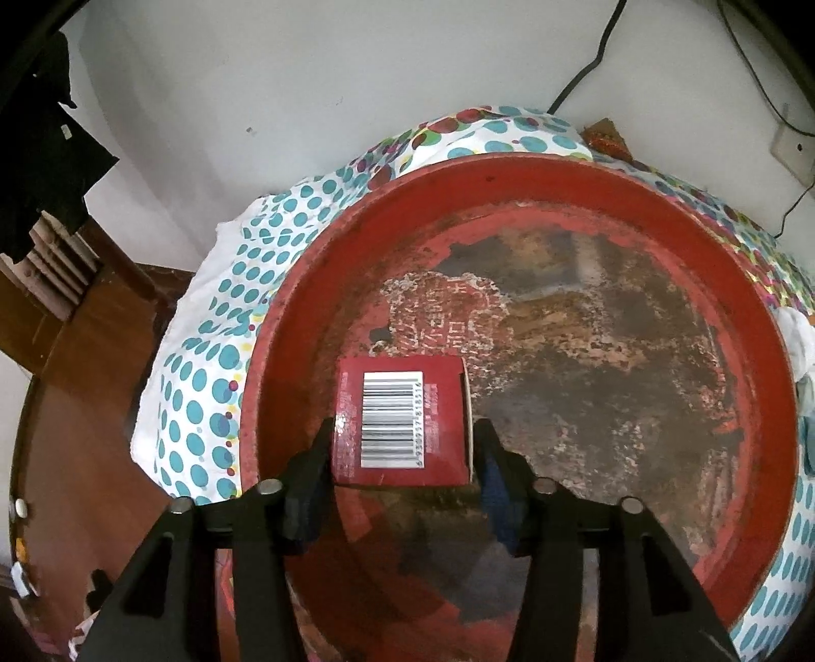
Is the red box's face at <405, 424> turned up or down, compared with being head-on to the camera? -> Up.
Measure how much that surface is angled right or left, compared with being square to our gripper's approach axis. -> 2 deg right.
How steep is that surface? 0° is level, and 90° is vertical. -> 7 deg.
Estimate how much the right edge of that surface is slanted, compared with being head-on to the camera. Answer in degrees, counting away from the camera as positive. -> 2
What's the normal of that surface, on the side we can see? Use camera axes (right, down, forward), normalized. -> [0.04, -0.53, -0.85]
